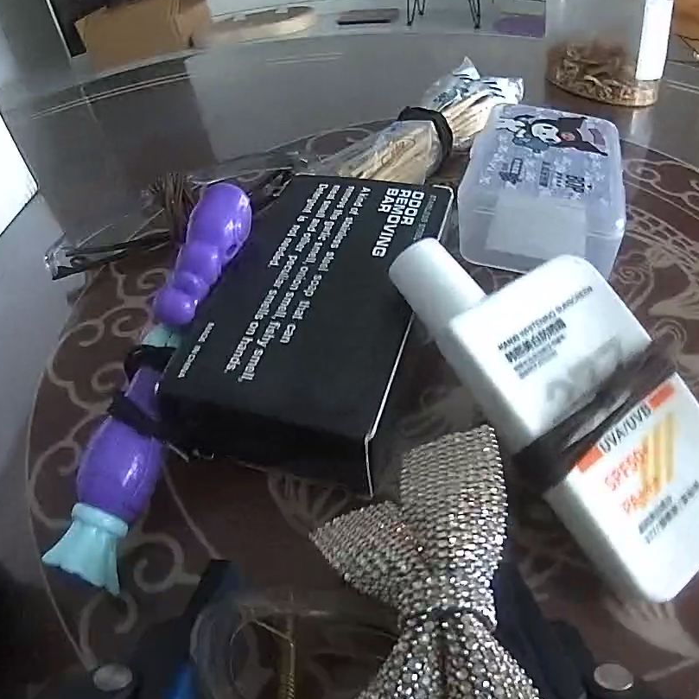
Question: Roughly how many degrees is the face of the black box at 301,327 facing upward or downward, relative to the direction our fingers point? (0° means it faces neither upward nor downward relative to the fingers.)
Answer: 45 deg upward

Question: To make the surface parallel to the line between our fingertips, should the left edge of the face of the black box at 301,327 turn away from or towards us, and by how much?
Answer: Turn it 5 deg towards us

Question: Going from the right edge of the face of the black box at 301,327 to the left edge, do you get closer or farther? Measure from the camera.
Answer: Farther

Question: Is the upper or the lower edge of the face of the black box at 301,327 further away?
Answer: The upper edge

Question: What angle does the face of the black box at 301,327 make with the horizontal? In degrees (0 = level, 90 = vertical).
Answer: 3 deg

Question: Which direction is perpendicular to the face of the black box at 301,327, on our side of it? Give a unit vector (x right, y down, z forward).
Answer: x=-0.09, y=-0.63, z=-0.77

